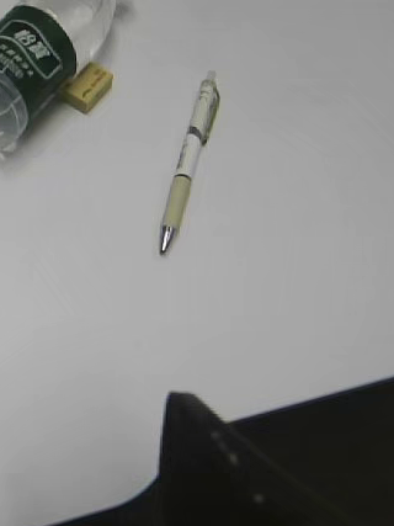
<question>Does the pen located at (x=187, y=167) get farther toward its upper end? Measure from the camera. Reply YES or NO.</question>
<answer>YES</answer>
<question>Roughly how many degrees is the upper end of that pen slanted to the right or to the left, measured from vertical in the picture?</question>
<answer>Right by 17 degrees.</answer>
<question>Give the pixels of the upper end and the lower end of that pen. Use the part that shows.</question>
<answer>(x=215, y=72) and (x=161, y=254)</answer>
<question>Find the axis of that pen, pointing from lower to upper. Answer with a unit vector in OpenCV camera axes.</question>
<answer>x=0.21, y=-0.83, z=0.51</answer>
